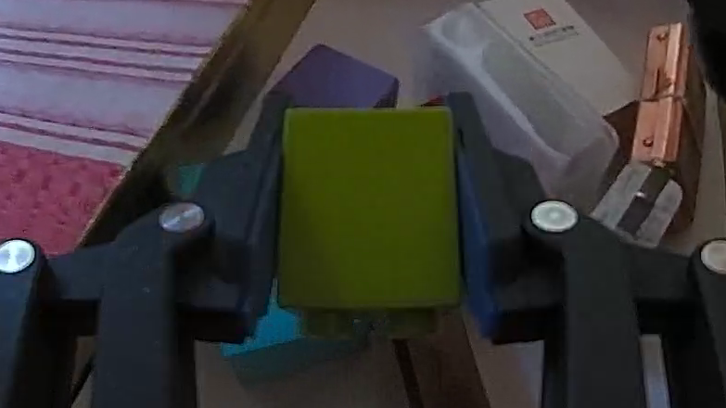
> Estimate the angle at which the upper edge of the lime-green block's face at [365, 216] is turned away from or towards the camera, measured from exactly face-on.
11 degrees away
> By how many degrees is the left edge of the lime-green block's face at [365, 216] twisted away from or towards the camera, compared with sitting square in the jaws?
2 degrees away
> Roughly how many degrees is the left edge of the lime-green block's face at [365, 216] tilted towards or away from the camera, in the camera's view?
2 degrees away
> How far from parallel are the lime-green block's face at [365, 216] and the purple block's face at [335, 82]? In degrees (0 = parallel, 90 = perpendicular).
20 degrees
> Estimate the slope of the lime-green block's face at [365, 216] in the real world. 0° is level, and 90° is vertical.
19 degrees
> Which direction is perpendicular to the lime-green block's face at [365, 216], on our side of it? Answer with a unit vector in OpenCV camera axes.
x=-0.03, y=-0.21, z=-0.98
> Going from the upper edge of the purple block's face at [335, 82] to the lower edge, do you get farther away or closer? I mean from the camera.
Closer
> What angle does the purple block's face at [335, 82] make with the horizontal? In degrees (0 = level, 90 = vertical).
2 degrees
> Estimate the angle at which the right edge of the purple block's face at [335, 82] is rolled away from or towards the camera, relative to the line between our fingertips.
0 degrees
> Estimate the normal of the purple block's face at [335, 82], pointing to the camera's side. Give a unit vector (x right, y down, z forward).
x=0.01, y=-0.53, z=-0.85
